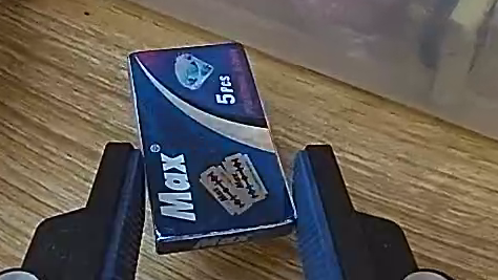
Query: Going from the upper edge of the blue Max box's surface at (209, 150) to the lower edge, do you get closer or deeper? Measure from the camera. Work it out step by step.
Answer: Normal (right, down, forward): [0.06, -0.56, -0.82]
Result: closer
